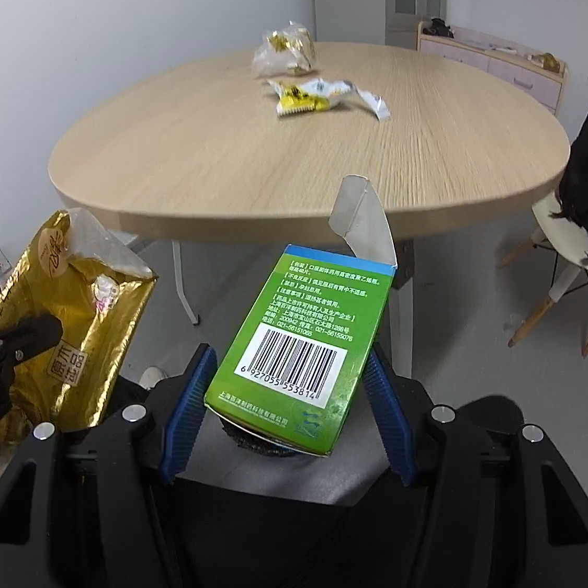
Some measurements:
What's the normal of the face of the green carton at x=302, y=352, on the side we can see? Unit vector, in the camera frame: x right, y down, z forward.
(-0.10, -0.51, -0.85)

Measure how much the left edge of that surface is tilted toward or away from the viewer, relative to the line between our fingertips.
Away by 7°.

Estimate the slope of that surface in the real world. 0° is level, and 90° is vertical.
8°.

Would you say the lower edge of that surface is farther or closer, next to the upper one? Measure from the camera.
Closer.

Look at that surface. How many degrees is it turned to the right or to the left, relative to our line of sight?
Left by 5°.

